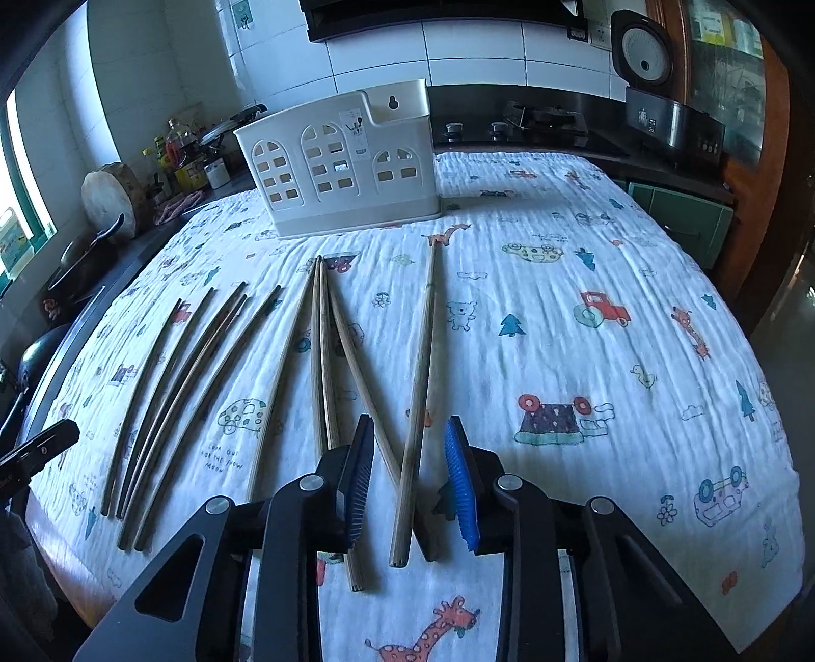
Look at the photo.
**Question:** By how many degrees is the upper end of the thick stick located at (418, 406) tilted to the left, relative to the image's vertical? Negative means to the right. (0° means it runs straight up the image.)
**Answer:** -6

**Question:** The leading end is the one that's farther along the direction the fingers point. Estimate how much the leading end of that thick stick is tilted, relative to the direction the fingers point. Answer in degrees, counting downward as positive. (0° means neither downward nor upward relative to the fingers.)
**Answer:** -34

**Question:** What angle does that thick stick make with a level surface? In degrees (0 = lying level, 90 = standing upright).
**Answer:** 1 degree

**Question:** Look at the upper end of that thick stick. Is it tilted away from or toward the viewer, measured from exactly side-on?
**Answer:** away

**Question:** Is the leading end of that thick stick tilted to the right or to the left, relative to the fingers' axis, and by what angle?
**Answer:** 8 degrees right

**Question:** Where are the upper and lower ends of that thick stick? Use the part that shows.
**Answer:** (434, 242) and (398, 567)

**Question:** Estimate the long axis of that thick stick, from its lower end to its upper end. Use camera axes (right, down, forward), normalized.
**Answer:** (0.11, -0.72, 0.69)

